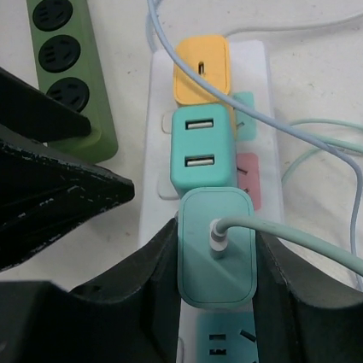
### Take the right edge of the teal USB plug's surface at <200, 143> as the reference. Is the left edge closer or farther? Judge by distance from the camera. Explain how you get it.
Normal (right, down, forward): x=-0.18, y=-0.40, z=-0.90
Result: farther

